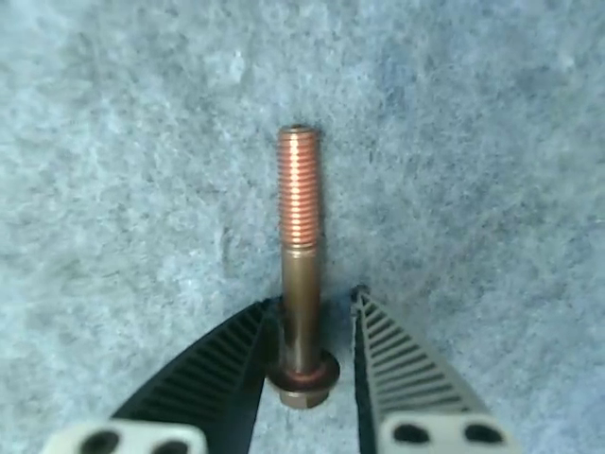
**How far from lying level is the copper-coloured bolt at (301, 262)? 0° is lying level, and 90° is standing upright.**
8 degrees

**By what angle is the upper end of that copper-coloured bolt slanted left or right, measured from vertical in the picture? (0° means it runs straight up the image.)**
2 degrees left

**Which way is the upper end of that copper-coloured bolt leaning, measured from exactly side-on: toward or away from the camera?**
toward the camera

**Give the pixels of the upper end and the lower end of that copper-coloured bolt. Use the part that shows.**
(295, 125) and (306, 407)

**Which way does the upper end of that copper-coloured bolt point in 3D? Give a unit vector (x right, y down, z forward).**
x=-0.03, y=-0.95, z=-0.31

